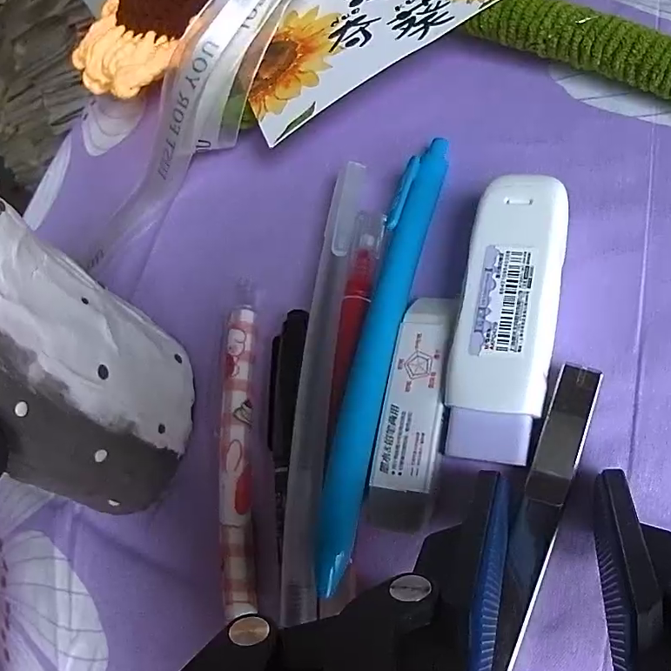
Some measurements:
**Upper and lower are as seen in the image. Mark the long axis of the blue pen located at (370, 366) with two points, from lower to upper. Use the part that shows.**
(325, 599) and (437, 137)

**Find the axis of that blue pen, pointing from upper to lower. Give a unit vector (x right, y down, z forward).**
[-0.26, 0.90, -0.35]

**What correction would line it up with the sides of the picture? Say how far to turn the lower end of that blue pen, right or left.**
Turn it right by 14 degrees

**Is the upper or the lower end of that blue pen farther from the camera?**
Upper

